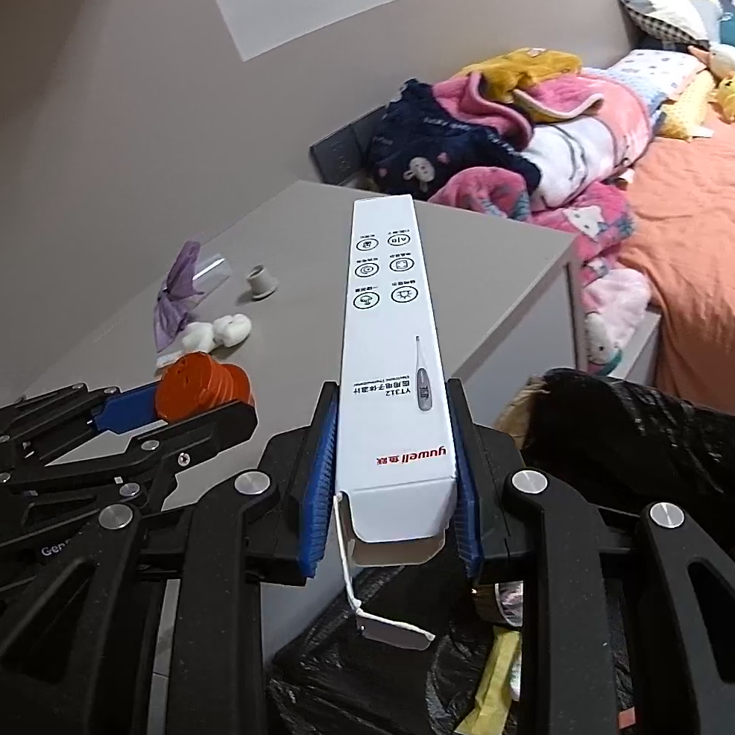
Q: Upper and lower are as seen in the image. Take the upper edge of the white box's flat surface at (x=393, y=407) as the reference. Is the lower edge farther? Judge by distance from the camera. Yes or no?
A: no
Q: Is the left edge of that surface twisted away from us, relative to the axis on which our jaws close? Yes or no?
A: yes
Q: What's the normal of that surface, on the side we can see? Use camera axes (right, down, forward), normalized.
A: [-0.19, -0.71, -0.68]
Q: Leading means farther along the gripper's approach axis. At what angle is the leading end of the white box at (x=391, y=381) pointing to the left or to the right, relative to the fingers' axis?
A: 3 degrees to the left
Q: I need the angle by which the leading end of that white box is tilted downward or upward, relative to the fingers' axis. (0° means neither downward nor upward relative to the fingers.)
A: 20 degrees upward
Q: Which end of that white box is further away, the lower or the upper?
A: the upper end
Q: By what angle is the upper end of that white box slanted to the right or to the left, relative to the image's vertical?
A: 3 degrees to the left
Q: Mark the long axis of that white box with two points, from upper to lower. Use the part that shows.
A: (x=381, y=196) and (x=402, y=564)
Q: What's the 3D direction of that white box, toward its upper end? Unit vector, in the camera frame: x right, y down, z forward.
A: [0.00, -0.71, 0.71]
